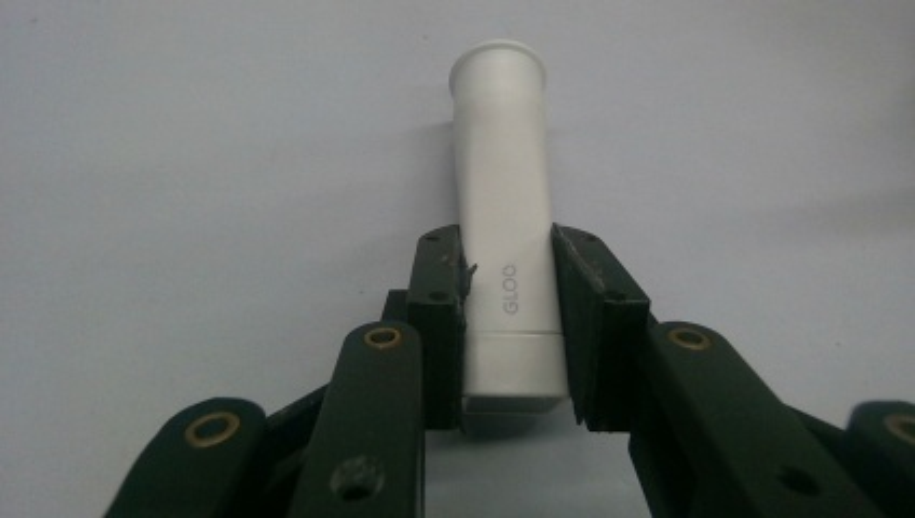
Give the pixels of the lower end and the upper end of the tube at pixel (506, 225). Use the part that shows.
(512, 399) and (500, 41)
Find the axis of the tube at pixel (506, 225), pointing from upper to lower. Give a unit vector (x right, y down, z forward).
x=-0.01, y=0.93, z=-0.38
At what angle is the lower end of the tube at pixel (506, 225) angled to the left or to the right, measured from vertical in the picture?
right by 2°
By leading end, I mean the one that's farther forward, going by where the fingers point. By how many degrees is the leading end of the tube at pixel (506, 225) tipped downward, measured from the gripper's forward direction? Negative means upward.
-50
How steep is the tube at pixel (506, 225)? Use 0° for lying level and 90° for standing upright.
8°
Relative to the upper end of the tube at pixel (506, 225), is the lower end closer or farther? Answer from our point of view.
closer
